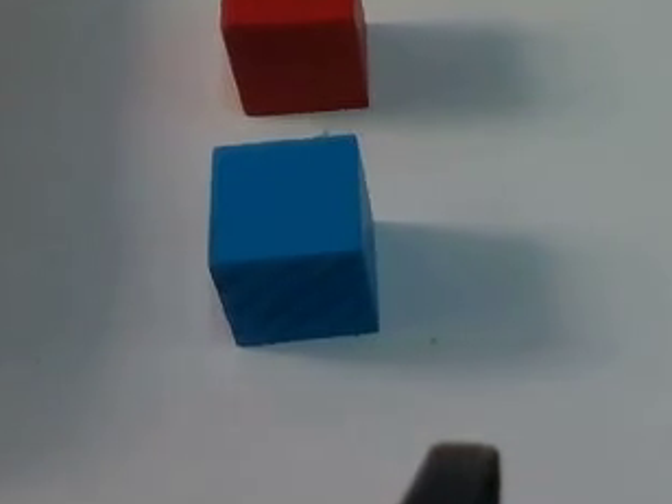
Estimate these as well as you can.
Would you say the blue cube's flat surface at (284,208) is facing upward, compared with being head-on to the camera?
Yes
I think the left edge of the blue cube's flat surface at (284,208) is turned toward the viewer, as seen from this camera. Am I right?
No
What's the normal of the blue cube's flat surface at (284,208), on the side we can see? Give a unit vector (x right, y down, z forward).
[-0.12, -0.58, -0.81]
